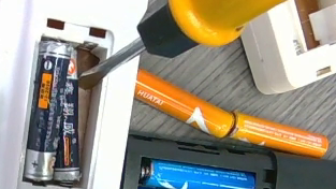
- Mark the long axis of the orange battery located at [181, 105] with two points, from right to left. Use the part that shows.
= [231, 130] and [133, 81]
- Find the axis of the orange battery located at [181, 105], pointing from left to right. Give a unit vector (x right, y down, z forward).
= (0.84, 0.44, 0.32)
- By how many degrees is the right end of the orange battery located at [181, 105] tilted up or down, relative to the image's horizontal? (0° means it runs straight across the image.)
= 27 degrees down
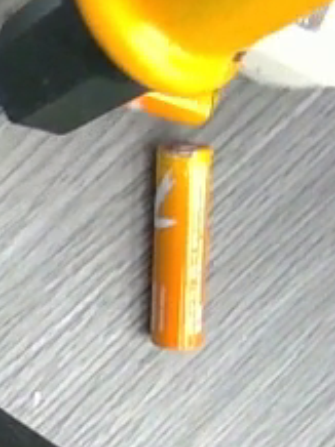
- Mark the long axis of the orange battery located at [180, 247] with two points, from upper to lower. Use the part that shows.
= [187, 144] and [173, 348]
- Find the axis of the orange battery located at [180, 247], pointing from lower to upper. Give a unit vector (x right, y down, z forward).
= (0.05, -0.97, -0.22)
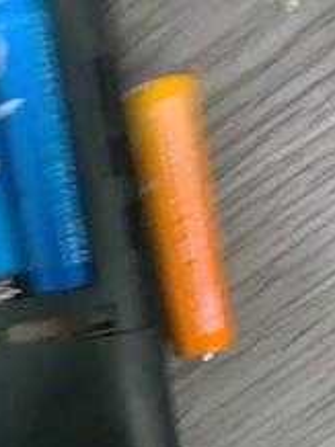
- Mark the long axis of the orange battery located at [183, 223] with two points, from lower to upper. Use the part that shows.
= [205, 358] and [159, 76]
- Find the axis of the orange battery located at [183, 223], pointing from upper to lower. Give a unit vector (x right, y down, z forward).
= (0.18, 0.98, 0.04)
